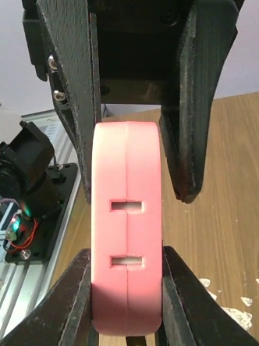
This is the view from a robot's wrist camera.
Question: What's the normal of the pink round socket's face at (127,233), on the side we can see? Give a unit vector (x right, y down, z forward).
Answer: (0.01, -0.15, -0.99)

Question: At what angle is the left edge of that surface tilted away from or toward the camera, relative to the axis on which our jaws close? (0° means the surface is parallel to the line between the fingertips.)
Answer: 0 degrees.

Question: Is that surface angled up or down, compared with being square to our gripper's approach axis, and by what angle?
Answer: 37 degrees up.

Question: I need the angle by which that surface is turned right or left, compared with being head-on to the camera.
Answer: 0 degrees.

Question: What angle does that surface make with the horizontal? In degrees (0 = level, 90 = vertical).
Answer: 41 degrees.

